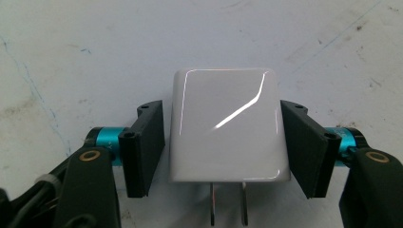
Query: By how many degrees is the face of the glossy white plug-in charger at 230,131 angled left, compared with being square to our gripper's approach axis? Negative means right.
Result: 1
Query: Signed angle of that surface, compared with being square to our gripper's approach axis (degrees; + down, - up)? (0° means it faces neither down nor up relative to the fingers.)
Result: -38
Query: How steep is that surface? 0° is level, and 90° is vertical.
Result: 0 degrees
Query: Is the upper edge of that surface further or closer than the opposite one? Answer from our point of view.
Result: Further
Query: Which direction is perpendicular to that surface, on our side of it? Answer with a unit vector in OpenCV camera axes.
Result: (-0.01, -0.36, -0.93)
